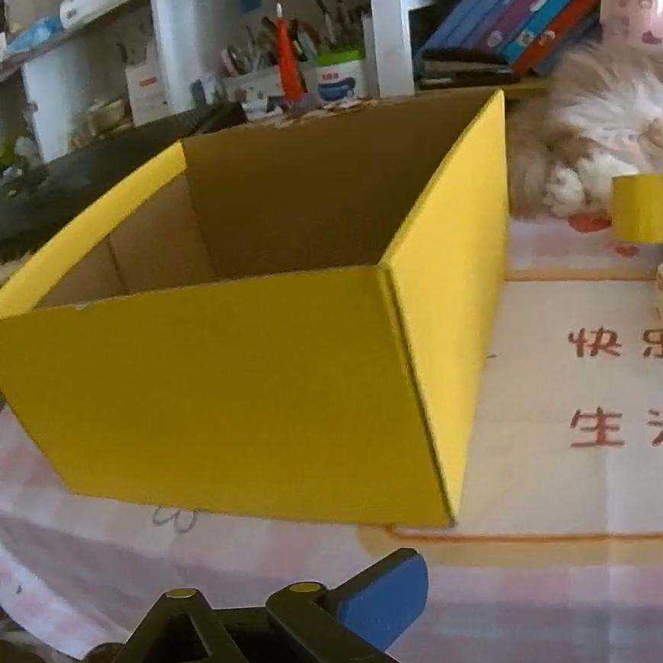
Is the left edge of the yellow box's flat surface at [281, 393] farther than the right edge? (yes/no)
yes
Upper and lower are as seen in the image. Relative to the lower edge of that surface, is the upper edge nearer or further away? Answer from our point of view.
nearer
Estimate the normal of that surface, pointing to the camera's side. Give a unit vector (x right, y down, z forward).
x=-0.31, y=0.61, z=-0.73
